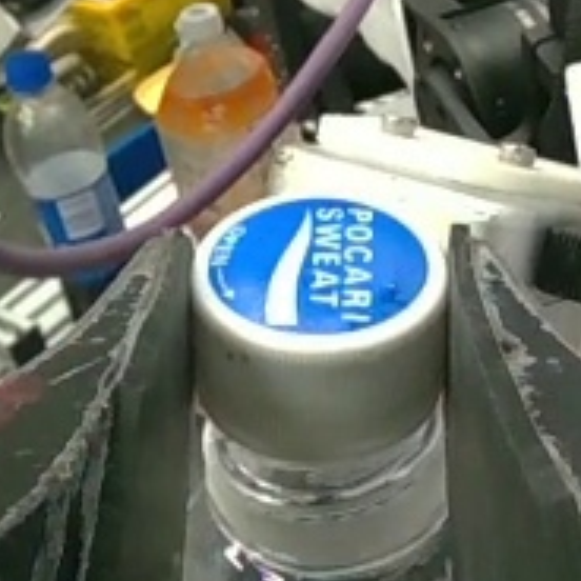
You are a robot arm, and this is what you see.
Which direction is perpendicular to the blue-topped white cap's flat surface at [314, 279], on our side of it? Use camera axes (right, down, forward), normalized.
[-0.02, -0.68, -0.73]
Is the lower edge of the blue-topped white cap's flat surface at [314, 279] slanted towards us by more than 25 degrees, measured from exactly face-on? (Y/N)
Y
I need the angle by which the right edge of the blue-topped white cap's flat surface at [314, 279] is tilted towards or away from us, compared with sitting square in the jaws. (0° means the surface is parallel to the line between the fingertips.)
0 degrees
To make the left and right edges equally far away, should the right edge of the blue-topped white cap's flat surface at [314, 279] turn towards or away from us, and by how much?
0 degrees
